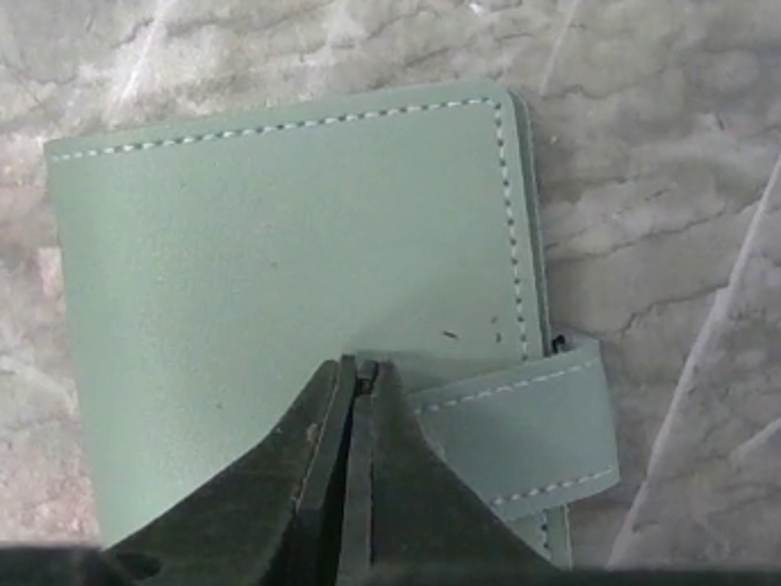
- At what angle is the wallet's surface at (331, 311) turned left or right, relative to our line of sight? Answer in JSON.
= {"direction": "left", "degrees": 6}
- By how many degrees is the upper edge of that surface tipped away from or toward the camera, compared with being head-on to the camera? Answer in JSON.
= {"direction": "toward", "degrees": 8}
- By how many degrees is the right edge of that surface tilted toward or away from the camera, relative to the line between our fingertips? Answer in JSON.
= {"direction": "toward", "degrees": 2}
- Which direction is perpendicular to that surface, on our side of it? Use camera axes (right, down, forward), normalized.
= (-0.04, 0.12, -0.99)
